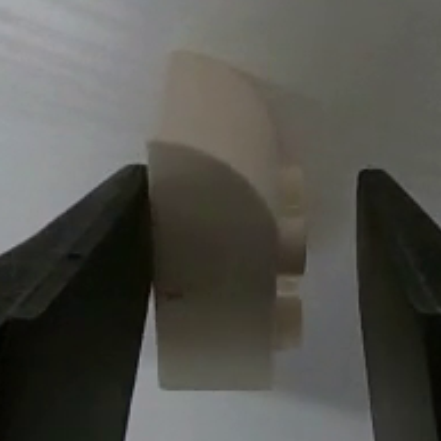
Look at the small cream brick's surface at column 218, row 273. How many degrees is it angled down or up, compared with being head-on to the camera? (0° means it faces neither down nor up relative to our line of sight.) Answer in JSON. {"direction": "down", "degrees": 36}
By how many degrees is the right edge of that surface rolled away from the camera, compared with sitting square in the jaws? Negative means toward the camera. 5
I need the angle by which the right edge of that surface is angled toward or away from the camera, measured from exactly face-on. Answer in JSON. {"direction": "away", "degrees": 1}
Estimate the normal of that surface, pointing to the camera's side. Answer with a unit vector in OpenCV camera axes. (0.01, 0.54, -0.84)
